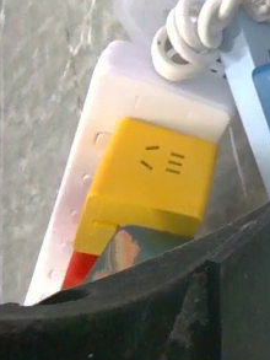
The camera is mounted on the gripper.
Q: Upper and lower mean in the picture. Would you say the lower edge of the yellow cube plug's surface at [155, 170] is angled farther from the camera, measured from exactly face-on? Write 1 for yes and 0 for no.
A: 0
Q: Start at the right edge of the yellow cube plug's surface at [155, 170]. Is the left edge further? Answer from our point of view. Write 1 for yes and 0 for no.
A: 0
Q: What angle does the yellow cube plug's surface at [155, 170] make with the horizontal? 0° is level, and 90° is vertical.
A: 76 degrees
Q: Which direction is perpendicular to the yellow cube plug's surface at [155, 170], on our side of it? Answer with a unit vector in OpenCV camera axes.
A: (0.17, -0.44, -0.88)
